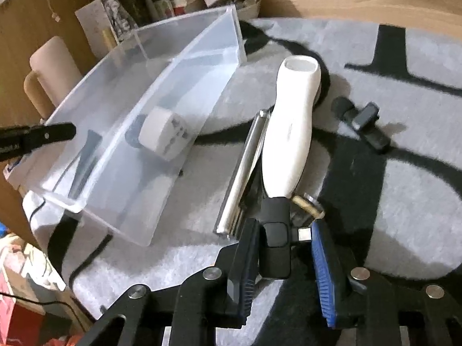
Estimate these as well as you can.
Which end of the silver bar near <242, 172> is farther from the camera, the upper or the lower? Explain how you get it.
Ends: upper <265, 109>; lower <222, 236>
Axis, lower to upper (right, down, forward): (0.31, -0.85, 0.43)
Result: upper
